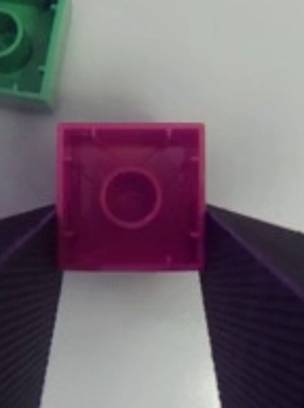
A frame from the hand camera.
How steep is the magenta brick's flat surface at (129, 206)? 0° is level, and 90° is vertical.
3 degrees
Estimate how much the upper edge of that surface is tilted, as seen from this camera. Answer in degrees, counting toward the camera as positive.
2
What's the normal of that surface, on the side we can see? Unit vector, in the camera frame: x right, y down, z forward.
x=0.04, y=0.04, z=-1.00
